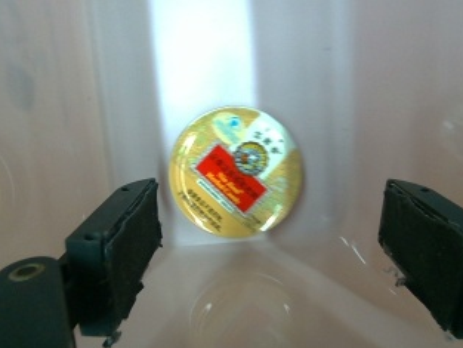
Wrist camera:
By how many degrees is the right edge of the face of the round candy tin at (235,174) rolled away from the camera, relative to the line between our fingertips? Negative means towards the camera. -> 3
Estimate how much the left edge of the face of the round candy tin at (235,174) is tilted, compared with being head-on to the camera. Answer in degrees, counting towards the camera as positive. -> 2
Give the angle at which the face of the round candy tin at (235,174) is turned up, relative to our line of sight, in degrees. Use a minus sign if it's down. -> -8
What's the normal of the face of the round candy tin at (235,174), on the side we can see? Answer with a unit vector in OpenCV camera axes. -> (0.03, 0.14, -0.99)
